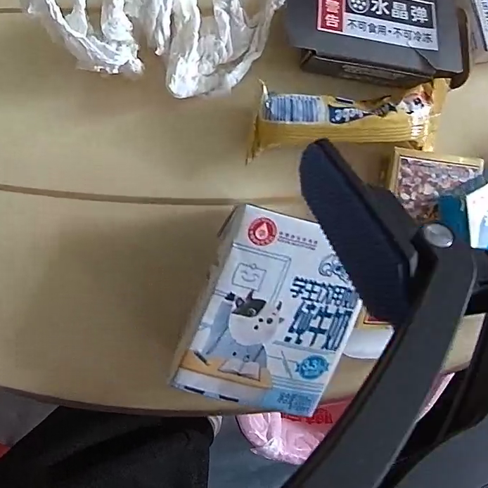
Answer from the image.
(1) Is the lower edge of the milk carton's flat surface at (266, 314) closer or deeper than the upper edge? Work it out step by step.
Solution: Normal (right, down, forward): [0.13, 0.09, -0.99]
Result: deeper
